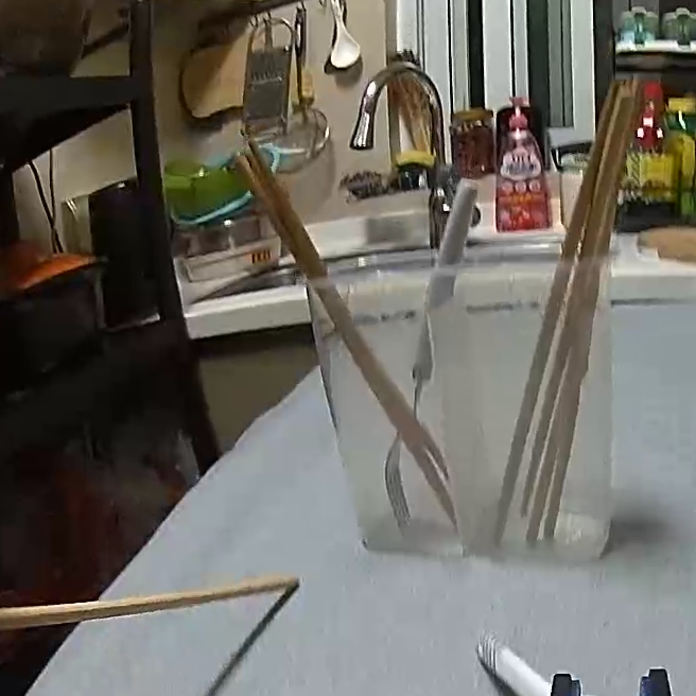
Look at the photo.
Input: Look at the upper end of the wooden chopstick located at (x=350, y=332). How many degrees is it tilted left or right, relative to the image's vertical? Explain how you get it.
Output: Ends: upper (x=246, y=148); lower (x=464, y=515)
Result: 31 degrees left
